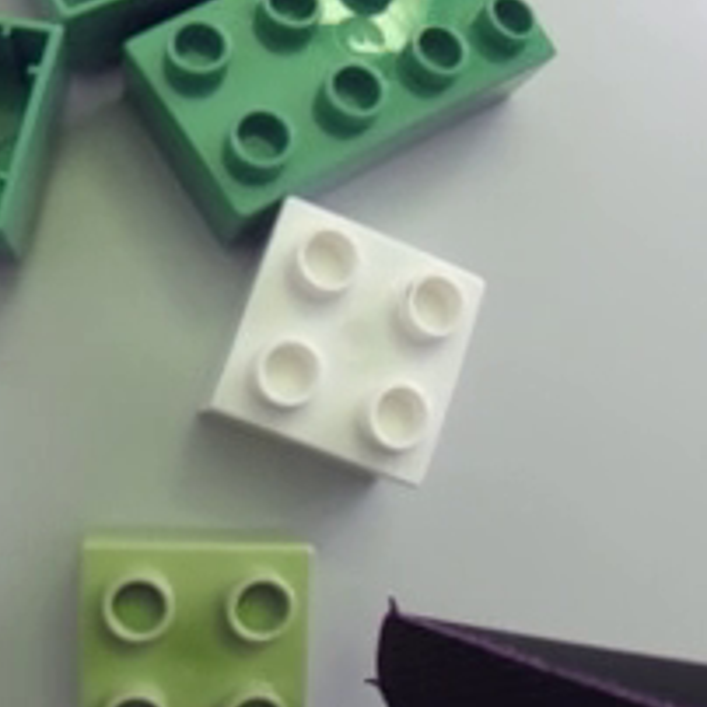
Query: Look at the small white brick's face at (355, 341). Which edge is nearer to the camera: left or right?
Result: Left.
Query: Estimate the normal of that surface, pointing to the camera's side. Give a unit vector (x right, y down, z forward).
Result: x=0.27, y=-0.09, z=-0.96
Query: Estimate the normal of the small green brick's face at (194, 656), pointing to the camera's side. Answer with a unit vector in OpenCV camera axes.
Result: x=0.25, y=-0.06, z=-0.97
